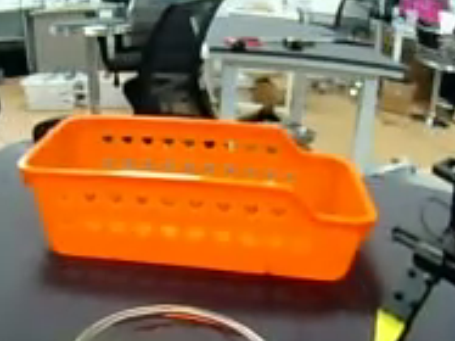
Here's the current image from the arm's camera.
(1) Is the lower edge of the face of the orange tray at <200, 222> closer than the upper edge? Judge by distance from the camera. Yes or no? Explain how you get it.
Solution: Normal (right, down, forward): x=-0.05, y=0.51, z=-0.86
Result: No
